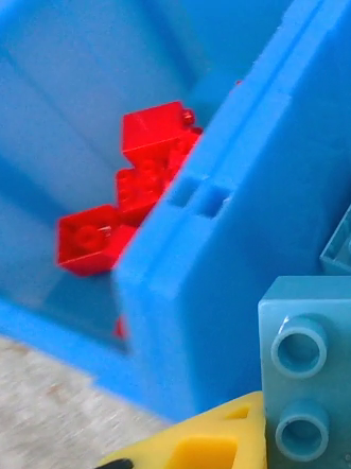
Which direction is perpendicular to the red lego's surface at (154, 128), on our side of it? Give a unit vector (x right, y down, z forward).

x=-0.44, y=-0.48, z=-0.75

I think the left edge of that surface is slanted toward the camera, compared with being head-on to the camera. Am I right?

No

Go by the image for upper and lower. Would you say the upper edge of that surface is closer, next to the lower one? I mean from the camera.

No

